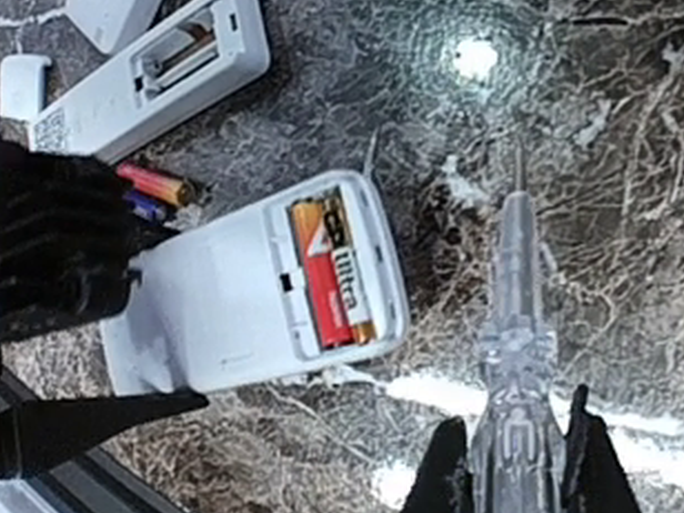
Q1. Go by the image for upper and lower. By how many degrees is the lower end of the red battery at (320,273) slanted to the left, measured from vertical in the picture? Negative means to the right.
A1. -14

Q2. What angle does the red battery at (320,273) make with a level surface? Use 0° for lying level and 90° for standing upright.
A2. 3°.

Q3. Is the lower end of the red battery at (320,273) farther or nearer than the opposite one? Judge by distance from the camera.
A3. Nearer.

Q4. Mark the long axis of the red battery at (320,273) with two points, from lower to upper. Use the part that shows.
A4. (338,345) and (303,201)

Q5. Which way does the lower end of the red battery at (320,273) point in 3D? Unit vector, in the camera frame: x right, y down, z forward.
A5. (0.23, 0.96, -0.18)

